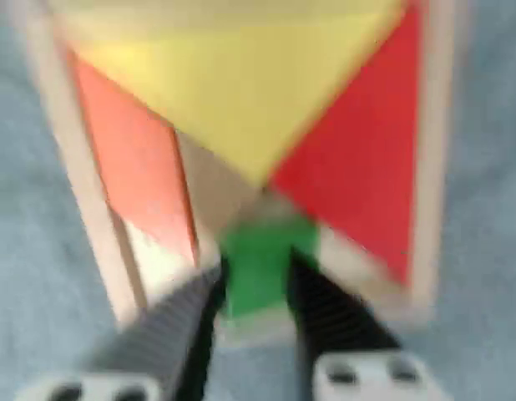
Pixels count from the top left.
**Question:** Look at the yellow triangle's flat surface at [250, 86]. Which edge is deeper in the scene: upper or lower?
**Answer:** Lower

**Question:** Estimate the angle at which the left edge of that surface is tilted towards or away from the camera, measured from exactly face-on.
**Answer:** 2° away

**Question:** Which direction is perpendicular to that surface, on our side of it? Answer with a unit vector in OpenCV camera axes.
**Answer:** (-0.01, 0.45, -0.89)

